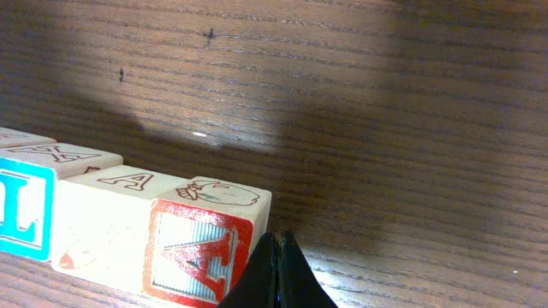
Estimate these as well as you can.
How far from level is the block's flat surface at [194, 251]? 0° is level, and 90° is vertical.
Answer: 1°
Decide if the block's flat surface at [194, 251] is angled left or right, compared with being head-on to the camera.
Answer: left
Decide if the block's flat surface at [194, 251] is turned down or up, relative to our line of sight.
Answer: down
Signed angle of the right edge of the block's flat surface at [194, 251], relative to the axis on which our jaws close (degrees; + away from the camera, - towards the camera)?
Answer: -7
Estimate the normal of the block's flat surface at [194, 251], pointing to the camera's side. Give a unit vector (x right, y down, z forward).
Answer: x=-0.12, y=0.12, z=-0.99
